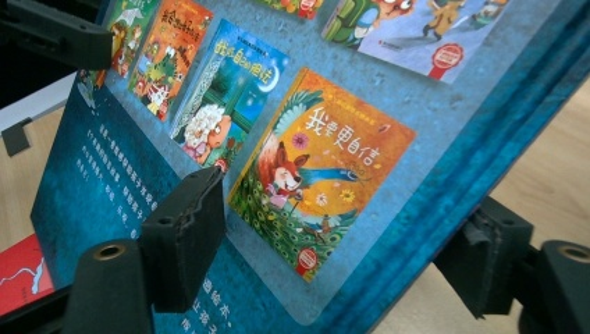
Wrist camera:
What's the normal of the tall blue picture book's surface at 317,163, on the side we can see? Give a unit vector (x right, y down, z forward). x=-0.52, y=-0.04, z=-0.85
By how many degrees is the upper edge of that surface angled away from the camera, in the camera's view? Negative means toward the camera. 3
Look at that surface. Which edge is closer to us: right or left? the right edge
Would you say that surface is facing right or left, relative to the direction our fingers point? left
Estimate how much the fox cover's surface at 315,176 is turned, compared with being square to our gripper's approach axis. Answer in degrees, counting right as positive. -34
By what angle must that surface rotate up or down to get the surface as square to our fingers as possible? turn it 21 degrees down
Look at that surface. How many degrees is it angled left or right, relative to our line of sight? 28 degrees left
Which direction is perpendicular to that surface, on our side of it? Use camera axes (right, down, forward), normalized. x=-0.52, y=-0.05, z=-0.85
